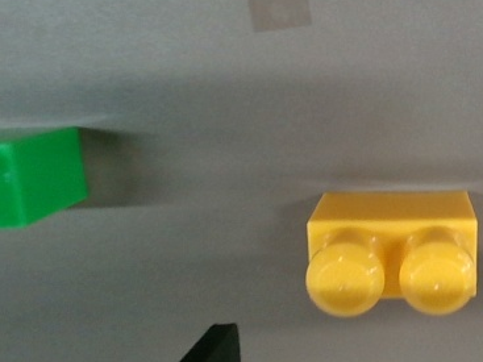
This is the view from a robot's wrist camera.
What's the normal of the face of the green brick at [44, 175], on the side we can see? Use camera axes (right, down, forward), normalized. (0.96, -0.05, -0.28)
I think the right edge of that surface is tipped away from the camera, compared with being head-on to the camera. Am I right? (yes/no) yes
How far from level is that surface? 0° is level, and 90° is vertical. 88 deg
